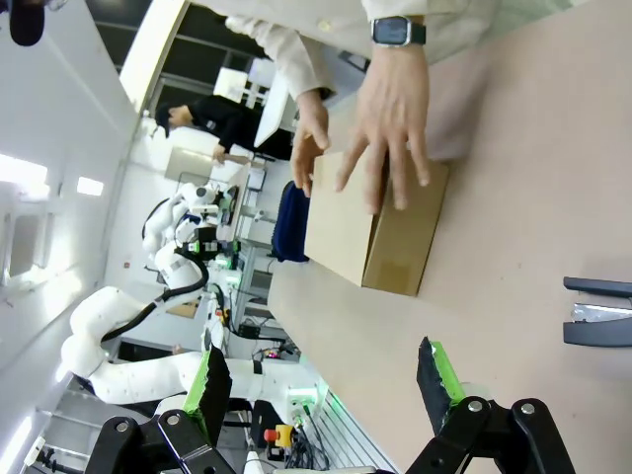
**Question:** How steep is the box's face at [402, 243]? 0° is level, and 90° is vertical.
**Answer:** 88 deg.

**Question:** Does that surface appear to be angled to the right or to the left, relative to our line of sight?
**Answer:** To the right.

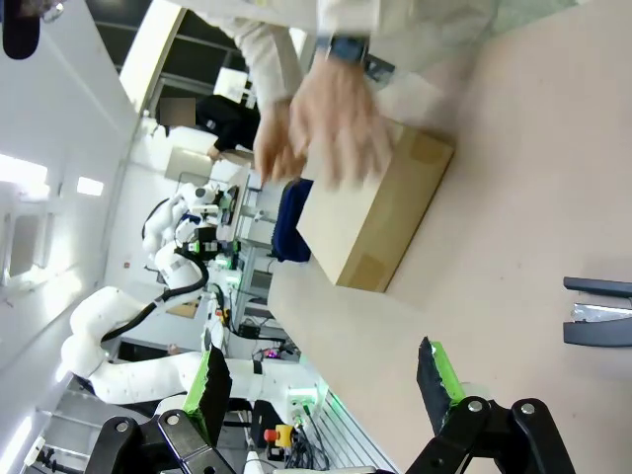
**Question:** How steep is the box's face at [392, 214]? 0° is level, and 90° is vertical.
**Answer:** 87 deg.

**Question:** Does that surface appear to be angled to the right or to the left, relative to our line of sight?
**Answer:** To the right.

